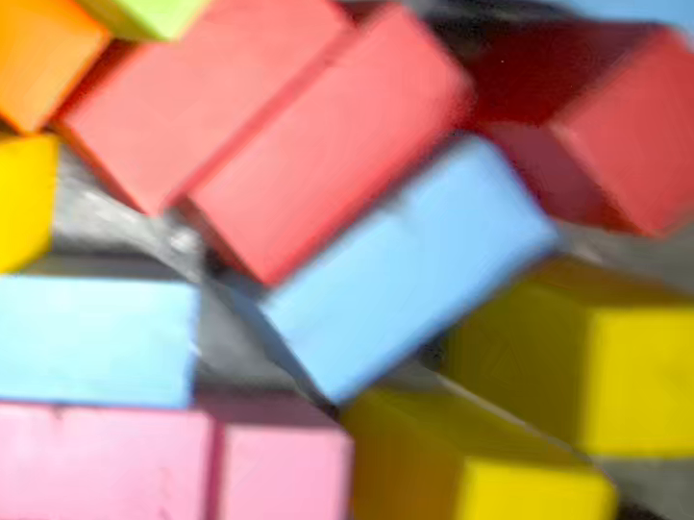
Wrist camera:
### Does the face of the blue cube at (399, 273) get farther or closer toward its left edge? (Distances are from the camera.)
closer

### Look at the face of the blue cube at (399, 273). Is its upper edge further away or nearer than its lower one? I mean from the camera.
nearer

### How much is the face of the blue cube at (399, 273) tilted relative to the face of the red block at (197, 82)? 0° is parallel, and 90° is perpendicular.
0 degrees

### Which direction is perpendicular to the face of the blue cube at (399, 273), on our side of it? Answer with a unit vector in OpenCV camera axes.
x=0.63, y=0.29, z=-0.72

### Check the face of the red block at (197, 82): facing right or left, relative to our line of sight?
right

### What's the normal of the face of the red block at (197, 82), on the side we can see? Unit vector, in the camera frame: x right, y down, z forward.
x=0.63, y=0.30, z=-0.72

